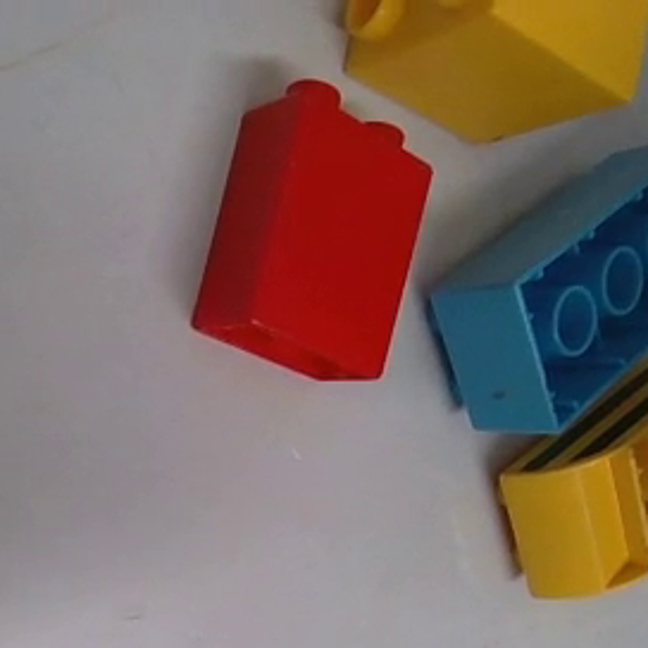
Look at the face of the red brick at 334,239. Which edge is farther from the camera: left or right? the right edge
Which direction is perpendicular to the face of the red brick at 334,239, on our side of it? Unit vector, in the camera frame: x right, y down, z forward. x=0.69, y=-0.04, z=-0.73
